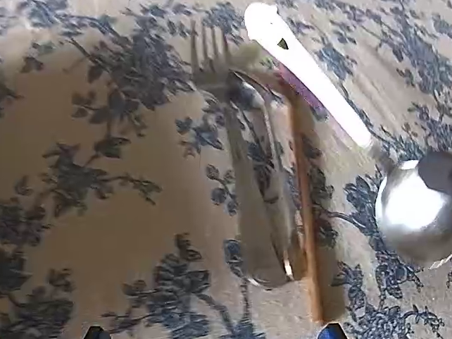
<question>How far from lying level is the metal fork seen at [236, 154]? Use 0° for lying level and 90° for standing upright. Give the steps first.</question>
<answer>Ends: lower [271, 289]; upper [199, 21]
Axis, upper to lower (right, down, forward): x=0.18, y=0.77, z=-0.61
Up: x=0.13, y=-0.64, z=-0.76
Result: 0°</answer>
